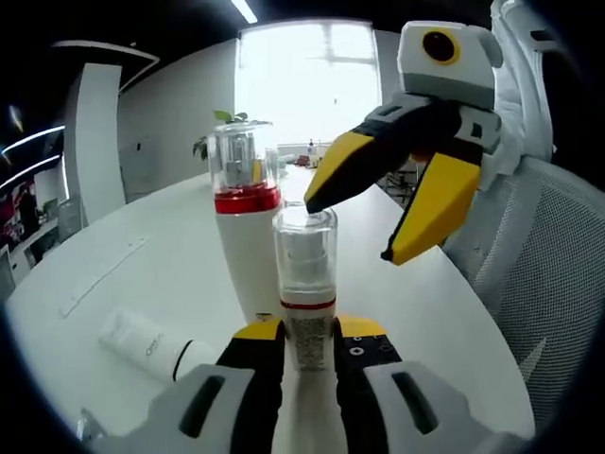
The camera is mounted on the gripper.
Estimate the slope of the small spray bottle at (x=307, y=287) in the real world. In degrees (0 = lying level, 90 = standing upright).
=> 84°
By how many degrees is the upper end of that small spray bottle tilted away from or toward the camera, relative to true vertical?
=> 6° away from the camera
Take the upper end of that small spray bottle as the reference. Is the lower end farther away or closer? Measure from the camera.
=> Farther away
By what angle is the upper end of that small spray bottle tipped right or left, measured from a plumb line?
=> 1° left
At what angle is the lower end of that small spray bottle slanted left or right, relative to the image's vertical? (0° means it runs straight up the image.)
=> 3° right
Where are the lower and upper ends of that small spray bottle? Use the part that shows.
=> (x=311, y=370) and (x=303, y=203)
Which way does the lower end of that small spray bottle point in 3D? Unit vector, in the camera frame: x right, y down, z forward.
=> (0.05, 0.95, 0.31)
